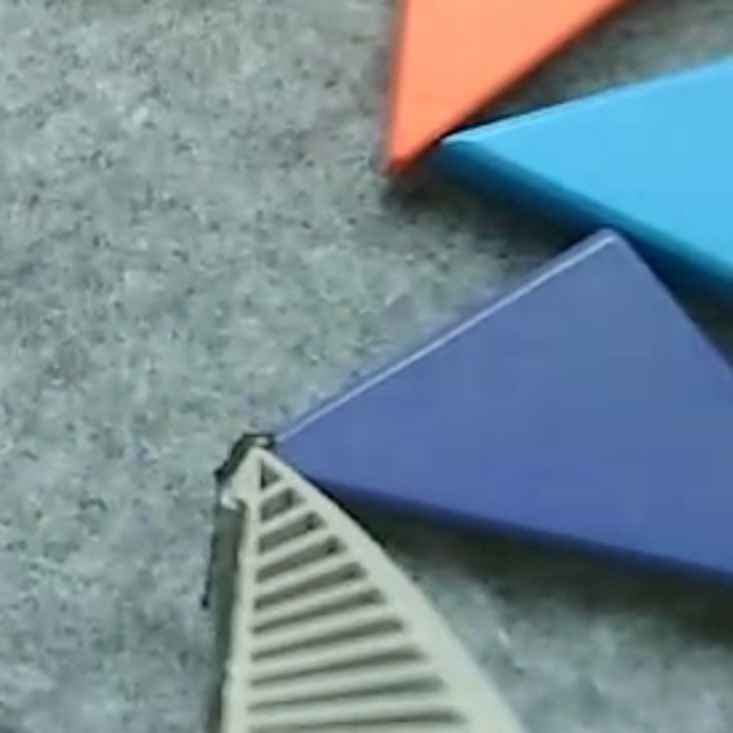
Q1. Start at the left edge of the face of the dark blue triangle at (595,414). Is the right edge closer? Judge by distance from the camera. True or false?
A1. False

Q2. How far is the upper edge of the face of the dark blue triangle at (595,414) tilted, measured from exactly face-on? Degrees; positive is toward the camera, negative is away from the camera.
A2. -6

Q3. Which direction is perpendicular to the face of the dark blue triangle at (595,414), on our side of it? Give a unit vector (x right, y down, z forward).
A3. x=0.15, y=-0.13, z=-0.98

